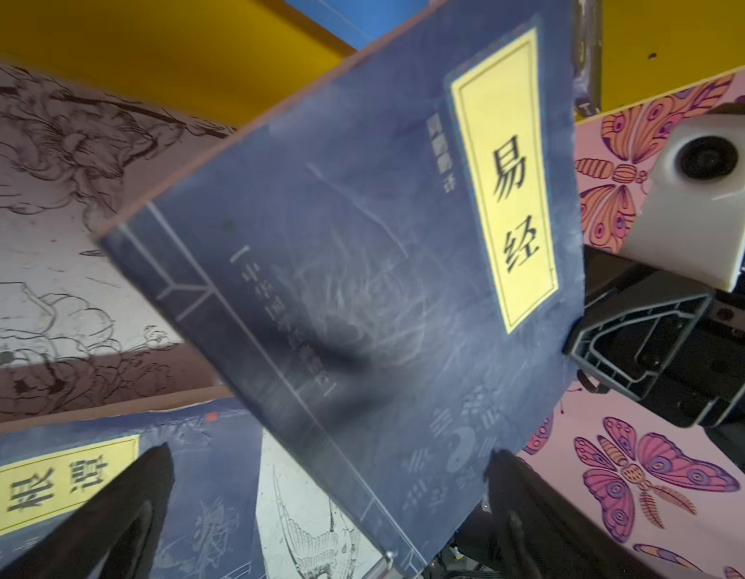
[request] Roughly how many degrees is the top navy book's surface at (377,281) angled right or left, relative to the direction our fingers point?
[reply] right by 27 degrees
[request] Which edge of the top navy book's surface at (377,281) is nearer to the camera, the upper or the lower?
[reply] upper
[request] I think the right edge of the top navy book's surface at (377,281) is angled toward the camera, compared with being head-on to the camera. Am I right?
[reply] nope
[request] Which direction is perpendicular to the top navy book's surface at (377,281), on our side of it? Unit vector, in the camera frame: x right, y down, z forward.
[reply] [0.57, 0.33, -0.75]
